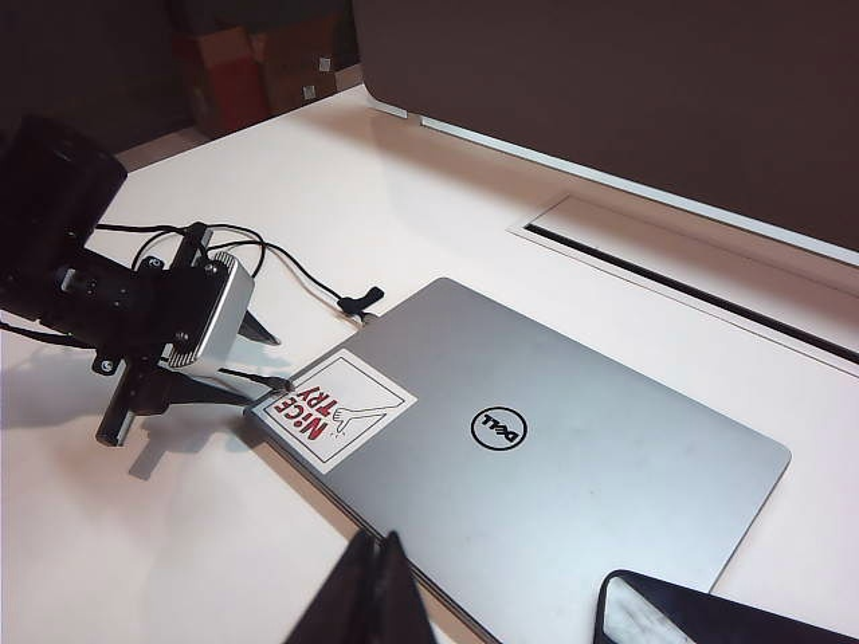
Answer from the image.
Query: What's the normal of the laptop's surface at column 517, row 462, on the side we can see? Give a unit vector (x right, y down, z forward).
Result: x=-0.07, y=-0.76, z=-0.64
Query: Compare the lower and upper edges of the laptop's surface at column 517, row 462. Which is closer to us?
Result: Lower.
